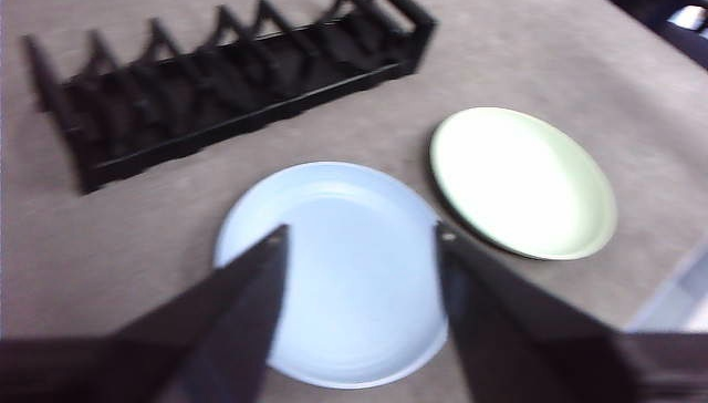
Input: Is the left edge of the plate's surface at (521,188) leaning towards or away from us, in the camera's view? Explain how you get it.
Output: Normal (right, down, forward): (0.22, -0.57, -0.79)
Result: Towards
